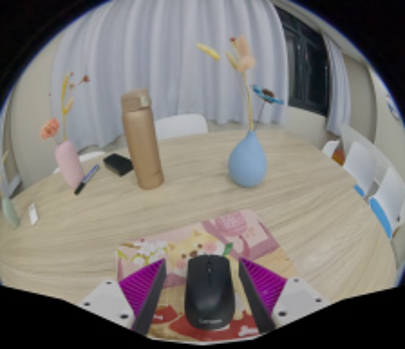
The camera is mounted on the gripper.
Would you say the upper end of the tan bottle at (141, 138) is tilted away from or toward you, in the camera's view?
toward me
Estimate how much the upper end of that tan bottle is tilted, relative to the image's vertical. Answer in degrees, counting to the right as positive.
-10
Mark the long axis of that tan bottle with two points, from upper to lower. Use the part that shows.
(134, 89) and (152, 188)
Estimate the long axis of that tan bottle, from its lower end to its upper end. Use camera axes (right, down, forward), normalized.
[-0.01, -0.84, -0.55]
